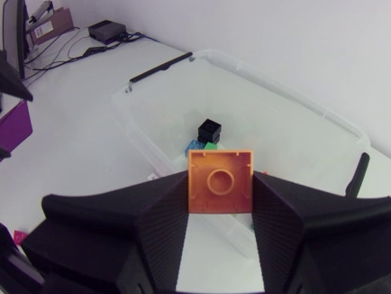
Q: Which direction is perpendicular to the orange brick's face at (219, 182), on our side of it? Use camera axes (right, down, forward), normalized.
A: (-0.13, -0.11, -0.99)
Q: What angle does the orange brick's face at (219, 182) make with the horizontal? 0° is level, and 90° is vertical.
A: 31°
